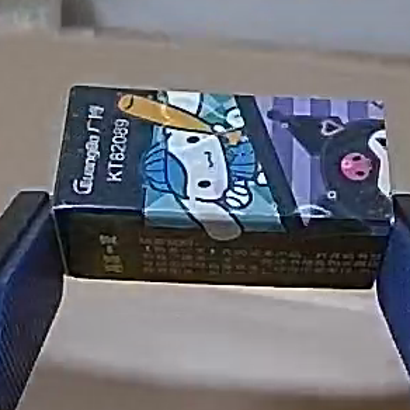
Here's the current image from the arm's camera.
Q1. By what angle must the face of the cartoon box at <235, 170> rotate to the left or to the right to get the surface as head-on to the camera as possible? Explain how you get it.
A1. Normal (right, down, forward): (0.02, -0.59, -0.81)
Result: Turn it 3° to the left.

